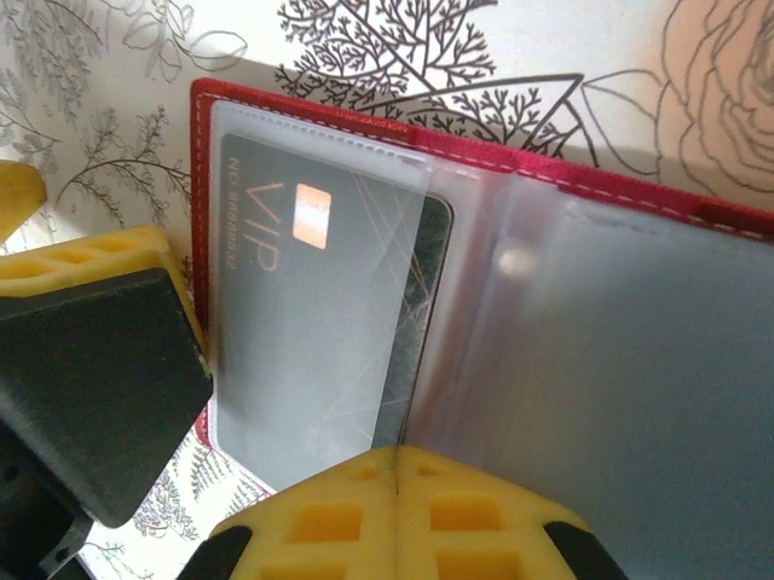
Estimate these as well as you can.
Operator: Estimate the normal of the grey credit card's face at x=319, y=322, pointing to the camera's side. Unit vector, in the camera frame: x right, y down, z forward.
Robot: [-0.52, 0.26, -0.81]
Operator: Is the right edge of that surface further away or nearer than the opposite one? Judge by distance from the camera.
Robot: nearer
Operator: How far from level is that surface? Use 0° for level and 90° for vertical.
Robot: 4 degrees
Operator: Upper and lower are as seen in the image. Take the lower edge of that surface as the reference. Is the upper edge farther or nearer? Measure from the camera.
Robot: nearer
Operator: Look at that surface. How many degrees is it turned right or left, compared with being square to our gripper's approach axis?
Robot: left by 32 degrees
